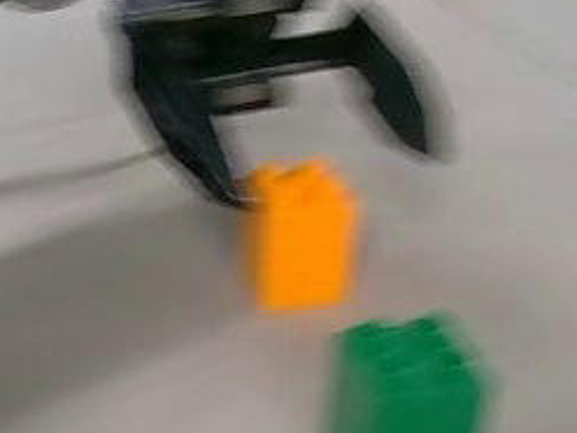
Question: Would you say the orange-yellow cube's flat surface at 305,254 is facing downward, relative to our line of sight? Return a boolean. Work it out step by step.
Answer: Normal (right, down, forward): (0.27, 0.37, -0.89)
Result: true

